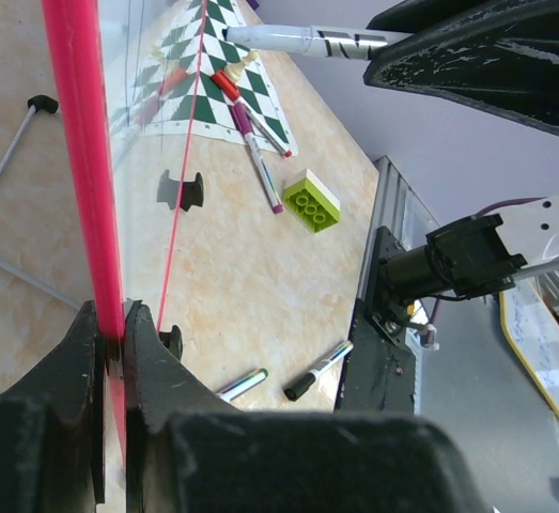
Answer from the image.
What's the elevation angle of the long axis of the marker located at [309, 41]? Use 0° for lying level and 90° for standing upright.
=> 35 degrees
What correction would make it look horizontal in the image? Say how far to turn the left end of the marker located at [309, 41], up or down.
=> turn it down by 5 degrees
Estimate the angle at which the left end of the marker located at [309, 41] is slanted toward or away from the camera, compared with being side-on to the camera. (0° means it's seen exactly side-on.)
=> toward by 16 degrees
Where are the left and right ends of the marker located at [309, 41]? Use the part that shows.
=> [222, 34] and [407, 49]
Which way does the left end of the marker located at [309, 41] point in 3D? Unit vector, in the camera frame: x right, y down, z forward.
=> [-0.95, -0.10, -0.28]
